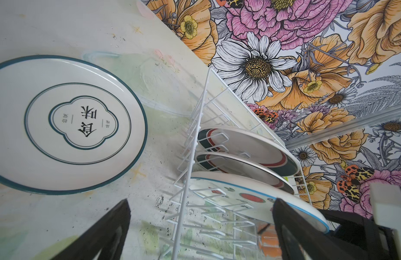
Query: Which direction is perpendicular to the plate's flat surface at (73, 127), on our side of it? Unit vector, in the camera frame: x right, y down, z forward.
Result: [0.66, -0.39, -0.64]
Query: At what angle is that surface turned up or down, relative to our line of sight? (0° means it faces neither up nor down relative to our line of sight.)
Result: 23° up.
